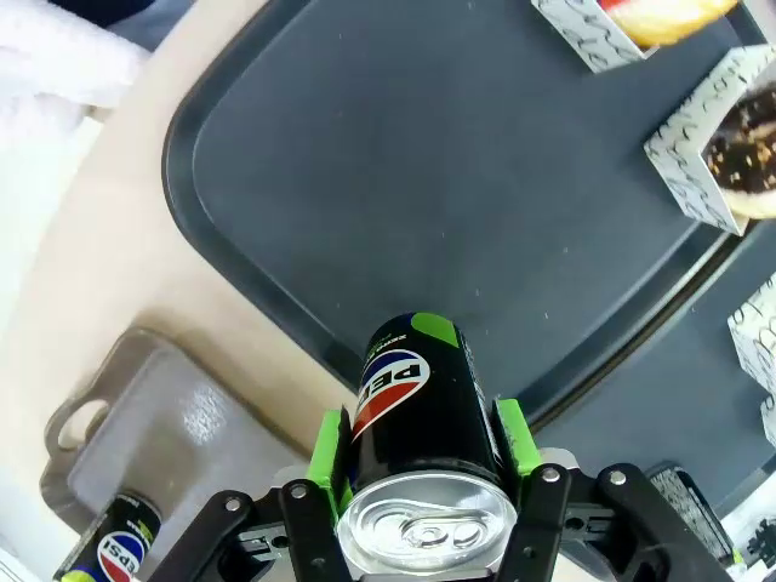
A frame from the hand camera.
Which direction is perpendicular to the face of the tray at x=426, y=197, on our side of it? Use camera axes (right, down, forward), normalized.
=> (-0.03, 0.34, -0.94)
